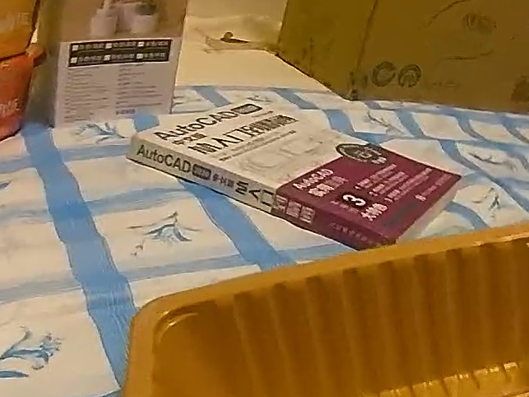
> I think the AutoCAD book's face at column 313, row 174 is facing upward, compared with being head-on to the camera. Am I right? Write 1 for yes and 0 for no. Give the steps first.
Normal (right, down, forward): [0.16, -0.89, -0.42]
Result: 1
